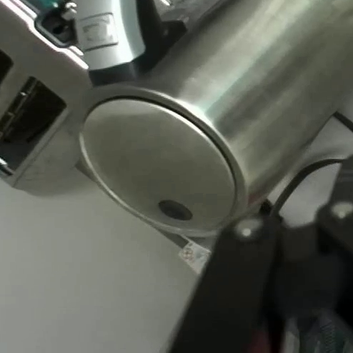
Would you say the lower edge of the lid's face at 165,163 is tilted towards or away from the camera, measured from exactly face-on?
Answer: away
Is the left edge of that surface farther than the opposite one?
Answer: yes
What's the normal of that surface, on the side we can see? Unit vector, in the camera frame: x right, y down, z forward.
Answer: (-0.54, 0.58, -0.61)
